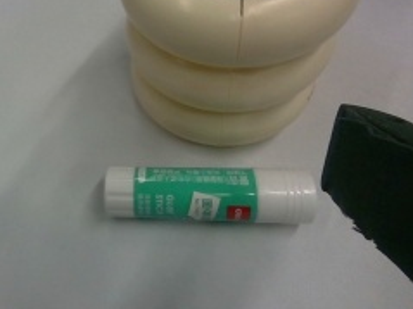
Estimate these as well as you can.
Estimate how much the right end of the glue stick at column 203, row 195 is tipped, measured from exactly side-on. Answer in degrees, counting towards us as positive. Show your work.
Ends: right column 316, row 199; left column 104, row 191
Axis, left to right (right, down, forward): x=1.00, y=0.01, z=0.09
Result: -5
